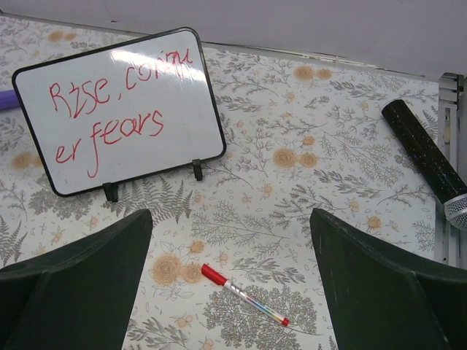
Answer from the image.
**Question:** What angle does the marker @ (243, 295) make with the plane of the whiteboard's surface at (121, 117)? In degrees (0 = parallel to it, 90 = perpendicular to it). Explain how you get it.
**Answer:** Ends: left (201, 267); right (288, 324)
Axis, right to left (right, down, forward): x=-0.85, y=-0.46, z=0.26
Other normal: x=0.05, y=0.18, z=-0.98
Result: 23 degrees.

